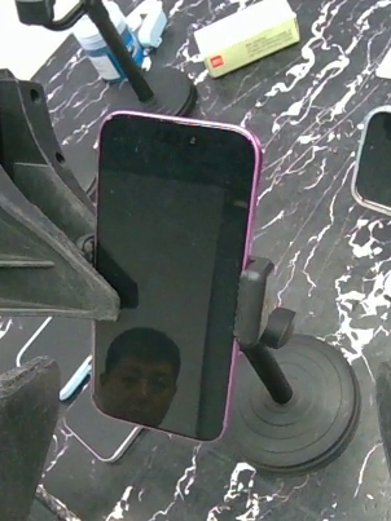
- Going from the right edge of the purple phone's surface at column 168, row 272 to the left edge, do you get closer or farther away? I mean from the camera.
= Farther away.
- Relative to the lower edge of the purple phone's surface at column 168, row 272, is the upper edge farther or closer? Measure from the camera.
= Closer.
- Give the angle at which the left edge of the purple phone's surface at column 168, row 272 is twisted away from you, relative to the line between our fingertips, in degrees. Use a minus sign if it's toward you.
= 14
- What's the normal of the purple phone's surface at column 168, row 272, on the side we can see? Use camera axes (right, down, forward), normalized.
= [-0.31, 0.20, -0.93]
